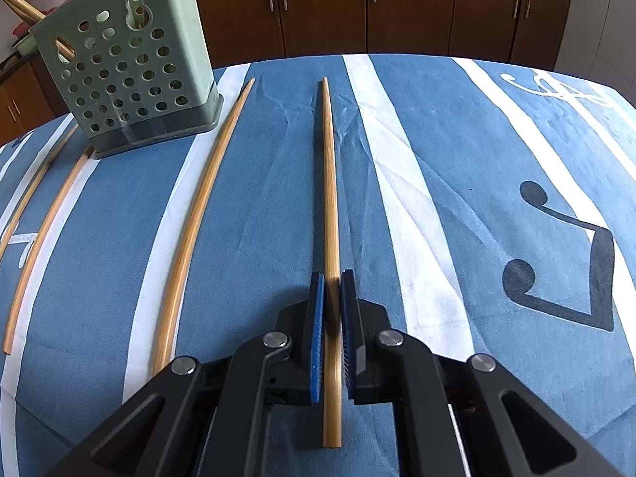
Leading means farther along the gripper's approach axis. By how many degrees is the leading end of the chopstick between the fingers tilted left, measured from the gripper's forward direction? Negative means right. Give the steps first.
Ends: upper 327,77; lower 335,447
Axis, lower to upper (right, down, forward): x=0.01, y=-0.83, z=0.56
Fingers: x=0.05, y=-0.36, z=0.93
Result: 2
